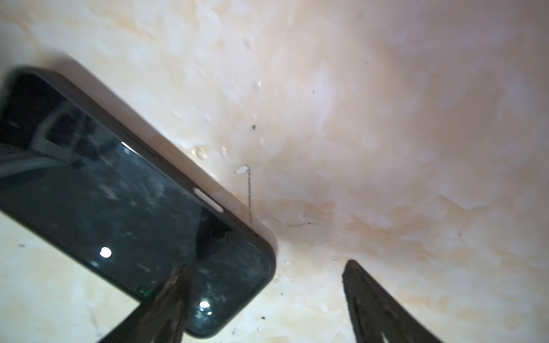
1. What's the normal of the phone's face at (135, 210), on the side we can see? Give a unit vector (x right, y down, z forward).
(0.02, 0.30, -0.95)
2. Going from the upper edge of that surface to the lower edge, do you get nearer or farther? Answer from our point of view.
farther
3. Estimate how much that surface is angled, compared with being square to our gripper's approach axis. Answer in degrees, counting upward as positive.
12
